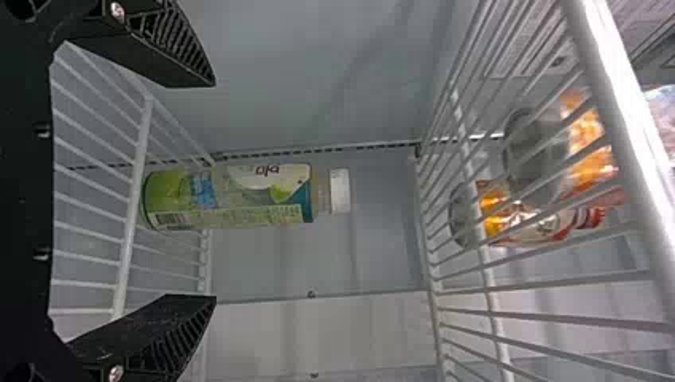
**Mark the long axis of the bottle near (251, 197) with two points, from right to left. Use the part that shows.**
(348, 193) and (140, 202)

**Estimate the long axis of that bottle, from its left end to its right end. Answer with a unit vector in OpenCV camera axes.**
[1.00, -0.05, 0.01]

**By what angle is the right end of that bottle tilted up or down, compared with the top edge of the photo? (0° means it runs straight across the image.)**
up by 3 degrees

